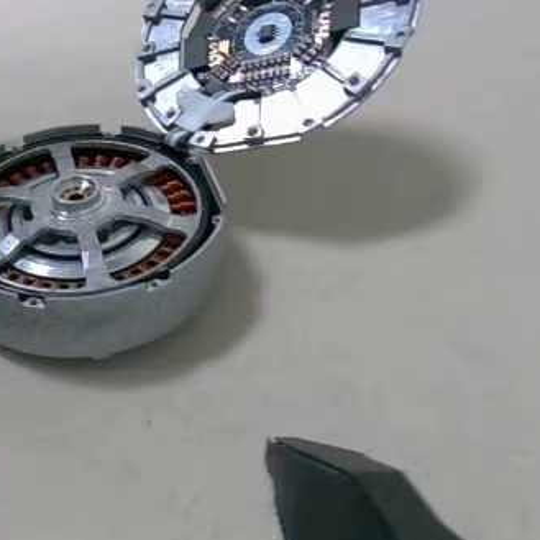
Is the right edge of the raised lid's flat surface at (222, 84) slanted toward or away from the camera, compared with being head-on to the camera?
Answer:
Toward
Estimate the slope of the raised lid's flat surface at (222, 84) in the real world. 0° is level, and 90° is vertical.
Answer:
30 degrees
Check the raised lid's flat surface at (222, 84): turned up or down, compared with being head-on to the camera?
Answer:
Up
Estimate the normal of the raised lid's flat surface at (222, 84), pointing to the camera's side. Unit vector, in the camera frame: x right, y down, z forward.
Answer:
(-0.07, -0.35, -0.93)
